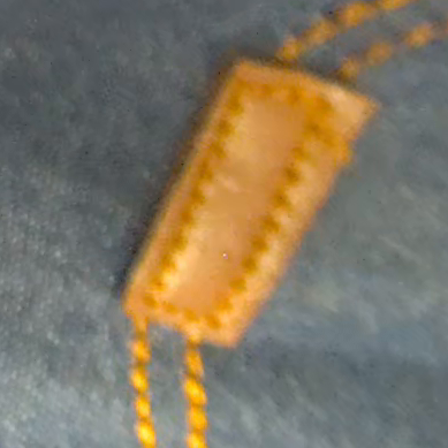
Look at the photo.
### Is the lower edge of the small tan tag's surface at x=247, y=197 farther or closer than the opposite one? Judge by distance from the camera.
farther

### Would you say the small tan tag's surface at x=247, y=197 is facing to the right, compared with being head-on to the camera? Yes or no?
yes

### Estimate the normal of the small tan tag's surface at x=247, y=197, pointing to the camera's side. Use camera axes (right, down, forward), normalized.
(0.22, 0.69, -0.69)

